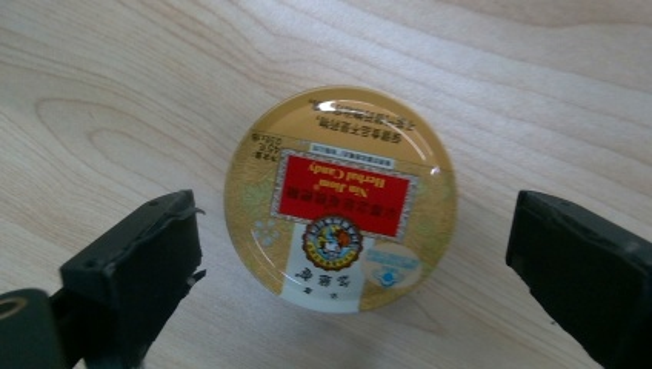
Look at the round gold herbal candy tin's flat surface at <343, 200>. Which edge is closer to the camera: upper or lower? upper
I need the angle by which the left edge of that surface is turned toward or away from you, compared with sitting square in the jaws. away by 2 degrees
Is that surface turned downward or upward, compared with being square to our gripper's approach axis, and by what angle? up by 8 degrees
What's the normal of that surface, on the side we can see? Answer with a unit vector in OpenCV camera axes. [-0.03, 0.17, -0.99]
